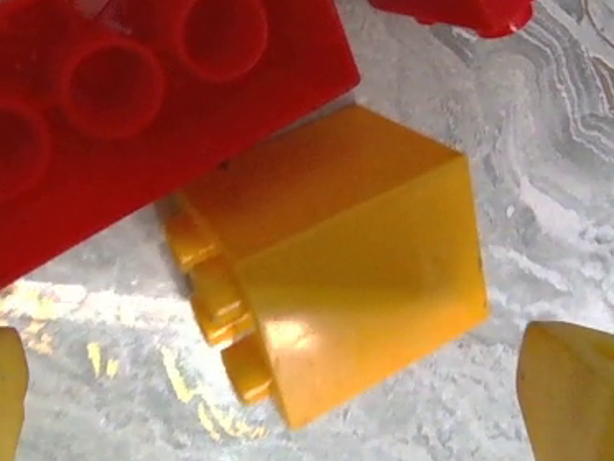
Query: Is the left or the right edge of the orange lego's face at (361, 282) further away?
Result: right
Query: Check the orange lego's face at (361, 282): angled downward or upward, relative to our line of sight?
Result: down
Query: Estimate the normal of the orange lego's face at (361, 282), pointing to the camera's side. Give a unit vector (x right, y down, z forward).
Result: x=0.43, y=0.38, z=-0.81
